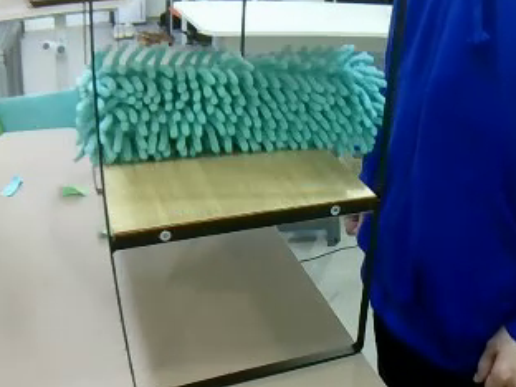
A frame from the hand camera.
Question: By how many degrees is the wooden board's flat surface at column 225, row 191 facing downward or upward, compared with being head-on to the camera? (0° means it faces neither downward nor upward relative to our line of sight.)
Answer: up by 63°

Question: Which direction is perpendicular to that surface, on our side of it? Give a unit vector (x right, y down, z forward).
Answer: [0.02, -0.89, -0.45]

